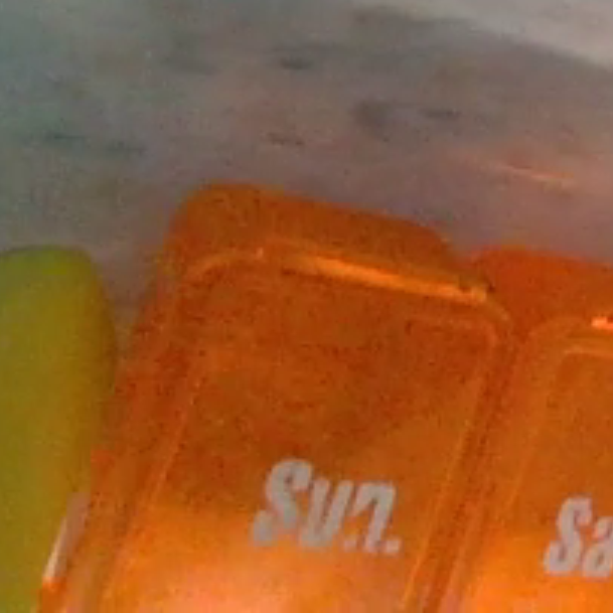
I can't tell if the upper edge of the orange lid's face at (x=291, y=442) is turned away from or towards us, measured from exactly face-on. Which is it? Towards.
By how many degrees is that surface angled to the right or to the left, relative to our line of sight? 9° right.
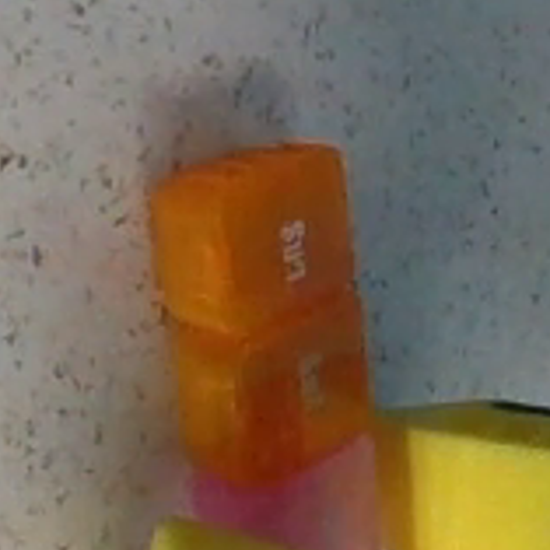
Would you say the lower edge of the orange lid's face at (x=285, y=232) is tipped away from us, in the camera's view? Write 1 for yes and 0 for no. 1
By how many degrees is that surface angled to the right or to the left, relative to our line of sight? 51° right.
